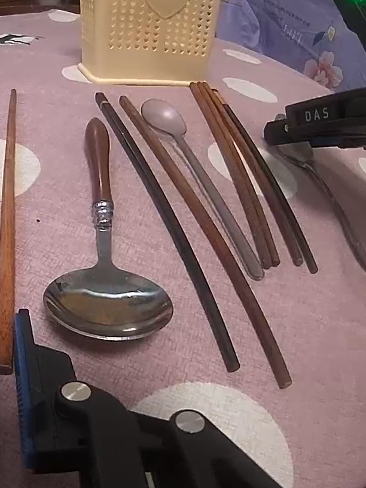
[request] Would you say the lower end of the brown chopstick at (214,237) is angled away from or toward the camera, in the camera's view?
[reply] toward
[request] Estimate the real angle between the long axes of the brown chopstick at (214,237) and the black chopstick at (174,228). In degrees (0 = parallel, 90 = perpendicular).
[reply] 1 degree
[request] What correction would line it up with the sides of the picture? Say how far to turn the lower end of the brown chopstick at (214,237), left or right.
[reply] turn it 30 degrees left
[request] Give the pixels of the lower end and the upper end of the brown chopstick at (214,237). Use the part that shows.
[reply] (285,387) and (120,97)
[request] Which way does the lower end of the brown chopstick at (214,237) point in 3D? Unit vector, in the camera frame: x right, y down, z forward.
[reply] x=0.37, y=0.71, z=-0.60
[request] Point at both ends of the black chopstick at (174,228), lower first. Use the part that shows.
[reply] (234,371) and (96,93)
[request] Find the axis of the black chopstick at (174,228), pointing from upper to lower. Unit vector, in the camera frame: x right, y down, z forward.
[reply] x=0.36, y=0.71, z=-0.61
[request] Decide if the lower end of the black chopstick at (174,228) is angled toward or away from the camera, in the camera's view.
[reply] toward
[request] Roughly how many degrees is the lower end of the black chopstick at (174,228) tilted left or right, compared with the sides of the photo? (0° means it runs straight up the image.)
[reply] 26 degrees right
